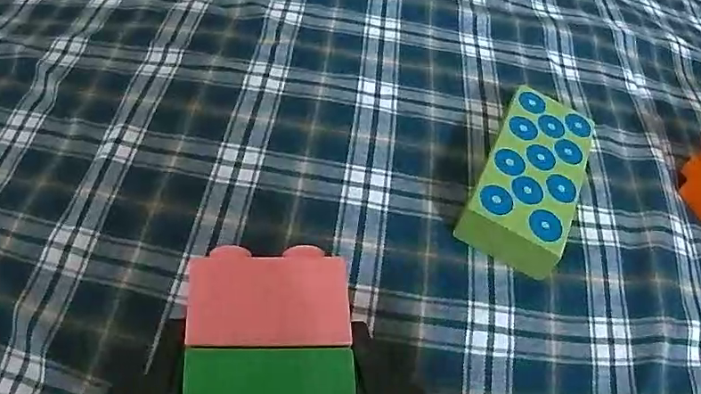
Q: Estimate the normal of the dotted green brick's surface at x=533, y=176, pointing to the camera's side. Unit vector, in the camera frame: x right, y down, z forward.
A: [0.14, -0.57, -0.81]
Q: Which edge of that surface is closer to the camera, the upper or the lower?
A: Lower.
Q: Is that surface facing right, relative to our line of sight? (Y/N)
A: Y
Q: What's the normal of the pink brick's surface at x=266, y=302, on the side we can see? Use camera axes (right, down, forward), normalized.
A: [0.13, -0.56, -0.82]
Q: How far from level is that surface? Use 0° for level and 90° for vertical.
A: 1°.
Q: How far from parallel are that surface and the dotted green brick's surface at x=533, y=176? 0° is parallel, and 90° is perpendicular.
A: 1°.
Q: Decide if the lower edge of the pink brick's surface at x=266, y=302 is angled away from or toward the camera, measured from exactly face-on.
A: Toward.
